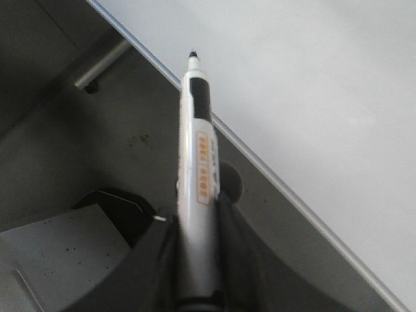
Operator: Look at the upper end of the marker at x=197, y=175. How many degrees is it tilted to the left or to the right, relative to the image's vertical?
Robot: left by 1 deg
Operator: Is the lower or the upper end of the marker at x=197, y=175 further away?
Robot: upper
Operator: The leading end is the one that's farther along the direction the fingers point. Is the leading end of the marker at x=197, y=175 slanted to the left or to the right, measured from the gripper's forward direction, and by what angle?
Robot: 0 deg
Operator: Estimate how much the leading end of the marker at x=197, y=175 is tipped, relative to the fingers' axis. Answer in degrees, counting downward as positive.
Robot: -23
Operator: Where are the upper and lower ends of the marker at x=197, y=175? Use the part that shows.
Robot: x=194, y=51 and x=201, y=311
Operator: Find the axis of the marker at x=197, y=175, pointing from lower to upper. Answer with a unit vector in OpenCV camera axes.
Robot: [-0.04, -0.72, 0.69]
